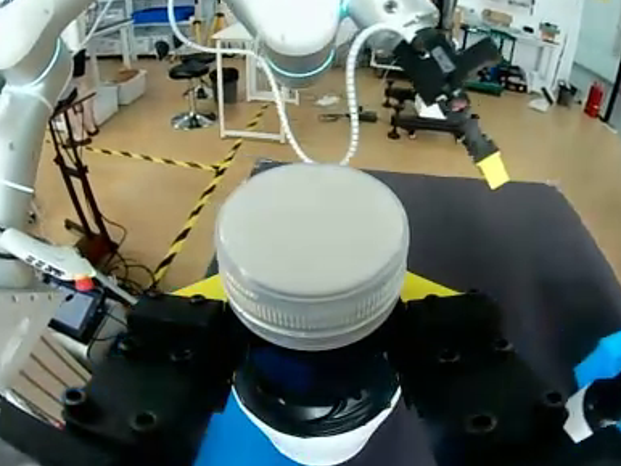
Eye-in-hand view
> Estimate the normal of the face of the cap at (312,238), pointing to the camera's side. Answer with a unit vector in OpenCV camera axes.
[-0.04, -0.56, -0.83]
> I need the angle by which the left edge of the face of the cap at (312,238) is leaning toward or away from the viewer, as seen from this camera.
Away from the viewer by 2 deg.
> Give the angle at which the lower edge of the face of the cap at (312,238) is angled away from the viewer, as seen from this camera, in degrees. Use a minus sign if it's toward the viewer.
-33
